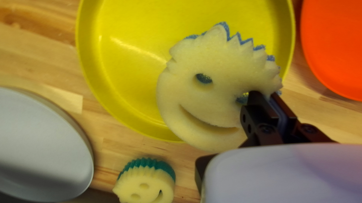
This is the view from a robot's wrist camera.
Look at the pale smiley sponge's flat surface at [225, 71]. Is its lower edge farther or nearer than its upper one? farther
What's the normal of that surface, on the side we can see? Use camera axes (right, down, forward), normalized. (-0.20, 0.53, -0.82)
